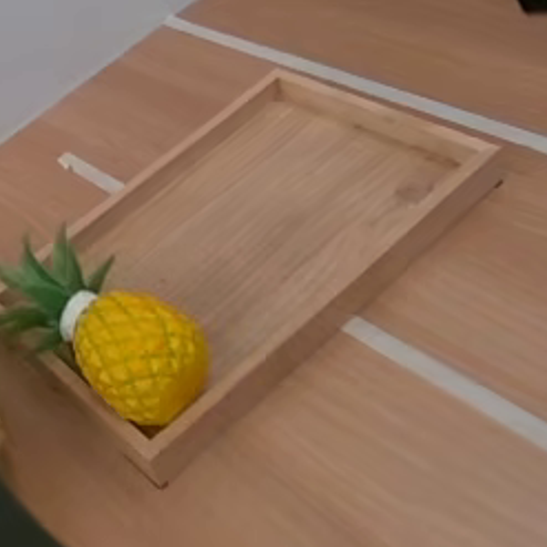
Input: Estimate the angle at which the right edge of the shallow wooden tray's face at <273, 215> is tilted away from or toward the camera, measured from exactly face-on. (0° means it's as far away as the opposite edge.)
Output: toward by 11°
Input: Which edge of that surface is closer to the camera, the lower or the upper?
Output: lower
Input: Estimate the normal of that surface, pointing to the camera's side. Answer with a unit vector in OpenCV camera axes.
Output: [-0.13, -0.65, -0.74]
